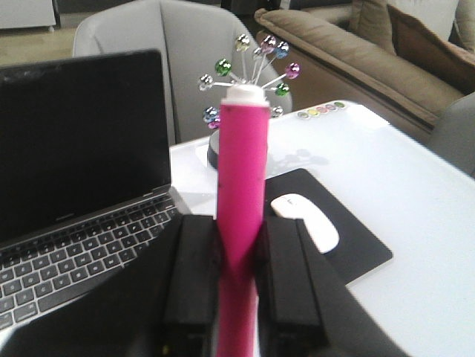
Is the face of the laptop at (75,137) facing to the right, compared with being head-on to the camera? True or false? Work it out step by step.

Normal (right, down, forward): [0.56, 0.48, -0.68]
Result: true

